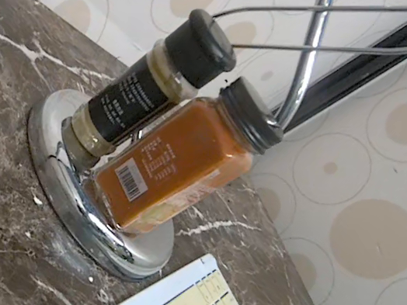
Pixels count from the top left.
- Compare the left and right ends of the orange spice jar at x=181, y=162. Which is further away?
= The left end
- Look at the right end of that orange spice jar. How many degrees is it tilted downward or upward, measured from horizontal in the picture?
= Upward by 36°
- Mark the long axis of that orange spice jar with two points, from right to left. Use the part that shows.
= x=262, y=102 and x=106, y=217
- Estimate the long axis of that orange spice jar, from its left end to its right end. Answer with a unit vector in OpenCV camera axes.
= [0.79, -0.57, -0.21]
